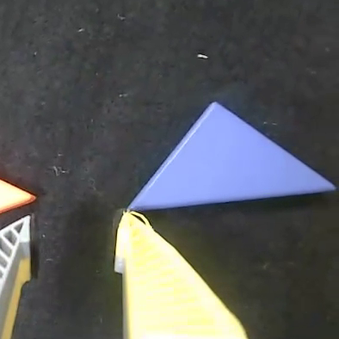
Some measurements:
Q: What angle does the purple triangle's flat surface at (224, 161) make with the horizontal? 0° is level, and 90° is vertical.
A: 0°
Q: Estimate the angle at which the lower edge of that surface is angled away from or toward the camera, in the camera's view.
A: 6° toward the camera
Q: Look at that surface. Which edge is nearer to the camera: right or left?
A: The left edge
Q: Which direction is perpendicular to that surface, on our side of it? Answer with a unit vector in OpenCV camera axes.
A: [0.11, -0.09, -0.99]
